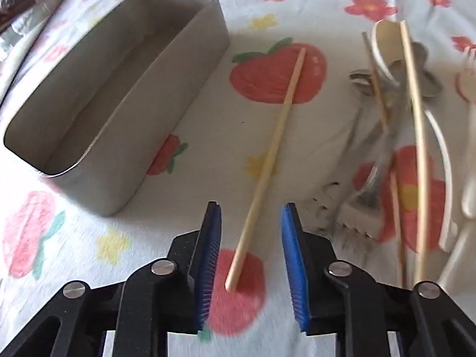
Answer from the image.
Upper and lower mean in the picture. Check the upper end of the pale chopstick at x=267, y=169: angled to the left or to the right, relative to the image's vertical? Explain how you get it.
Ends: upper x=303, y=47; lower x=228, y=290
Result: right
